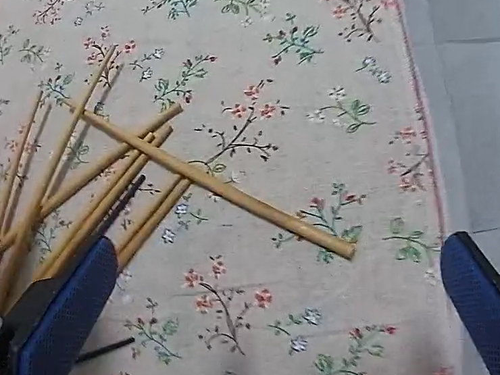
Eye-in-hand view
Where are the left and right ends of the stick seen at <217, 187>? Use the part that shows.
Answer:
<84, 113> and <354, 253>
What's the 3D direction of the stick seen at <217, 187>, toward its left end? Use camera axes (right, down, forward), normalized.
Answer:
x=-0.85, y=-0.42, z=0.32
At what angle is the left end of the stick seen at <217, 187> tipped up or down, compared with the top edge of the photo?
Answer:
up by 27°
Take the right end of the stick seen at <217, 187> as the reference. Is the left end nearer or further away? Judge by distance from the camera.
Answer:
further away
